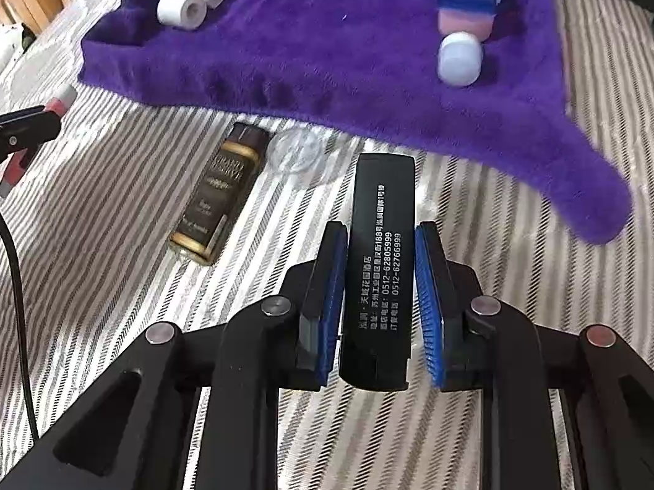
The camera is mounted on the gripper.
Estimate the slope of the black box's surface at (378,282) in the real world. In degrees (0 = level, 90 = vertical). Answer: 6°
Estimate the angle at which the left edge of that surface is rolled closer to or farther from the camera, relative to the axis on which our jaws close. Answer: closer to the camera by 1°
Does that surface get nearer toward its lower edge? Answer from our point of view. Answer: yes
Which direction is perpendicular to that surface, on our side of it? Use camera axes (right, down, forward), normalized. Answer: [-0.12, -0.27, -0.96]
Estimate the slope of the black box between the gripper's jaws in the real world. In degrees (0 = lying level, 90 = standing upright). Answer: 3°
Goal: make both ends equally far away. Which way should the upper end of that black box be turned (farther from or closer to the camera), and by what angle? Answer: turn it closer to the camera by 12°
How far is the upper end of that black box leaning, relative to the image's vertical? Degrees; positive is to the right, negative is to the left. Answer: 5
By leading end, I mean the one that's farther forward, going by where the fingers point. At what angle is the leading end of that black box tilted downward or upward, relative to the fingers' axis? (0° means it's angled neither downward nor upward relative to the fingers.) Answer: upward by 43°
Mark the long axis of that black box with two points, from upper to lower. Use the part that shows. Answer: (389,154) and (368,390)
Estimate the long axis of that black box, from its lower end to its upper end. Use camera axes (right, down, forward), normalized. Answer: [0.14, -0.96, 0.25]
